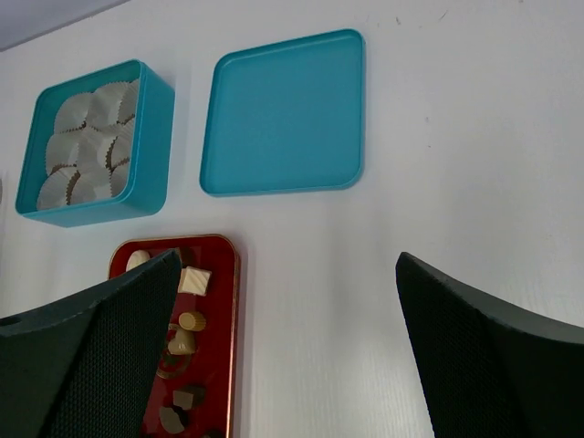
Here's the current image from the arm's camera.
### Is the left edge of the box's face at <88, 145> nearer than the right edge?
no

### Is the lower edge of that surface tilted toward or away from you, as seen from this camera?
toward

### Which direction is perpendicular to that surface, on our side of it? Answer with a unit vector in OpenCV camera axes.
[-0.34, -0.24, -0.91]

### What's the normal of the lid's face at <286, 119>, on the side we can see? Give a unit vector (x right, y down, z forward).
[-0.35, -0.25, -0.90]

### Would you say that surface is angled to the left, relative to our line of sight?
yes

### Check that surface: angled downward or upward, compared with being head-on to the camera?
up

